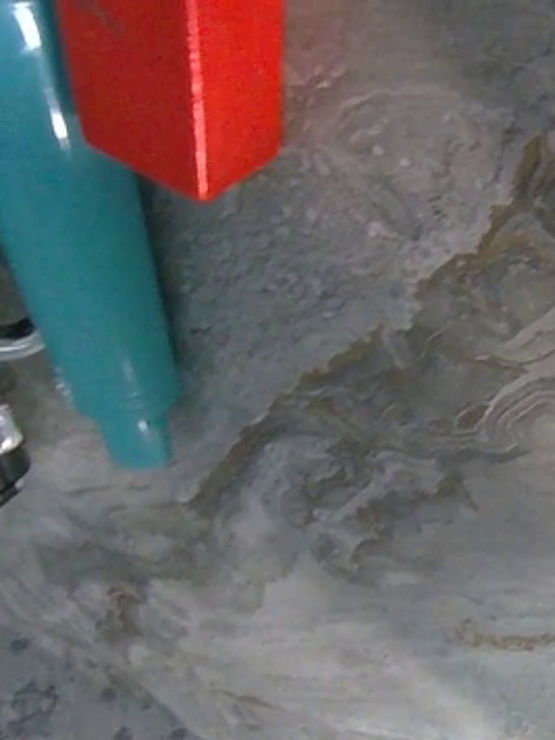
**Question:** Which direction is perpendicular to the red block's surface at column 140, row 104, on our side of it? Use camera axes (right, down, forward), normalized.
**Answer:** x=-0.56, y=0.61, z=-0.56

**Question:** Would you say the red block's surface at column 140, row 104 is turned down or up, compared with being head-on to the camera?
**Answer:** Down.

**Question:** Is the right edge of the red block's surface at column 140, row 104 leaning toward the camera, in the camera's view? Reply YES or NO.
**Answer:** YES

